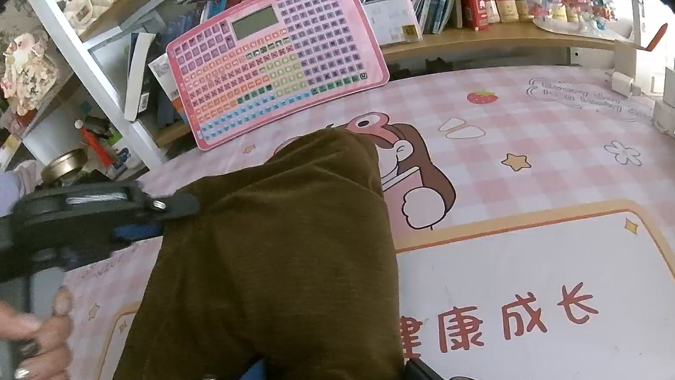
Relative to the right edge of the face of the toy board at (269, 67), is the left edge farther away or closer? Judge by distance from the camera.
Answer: Farther away
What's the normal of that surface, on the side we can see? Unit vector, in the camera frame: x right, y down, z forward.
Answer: x=-0.10, y=0.19, z=-0.98
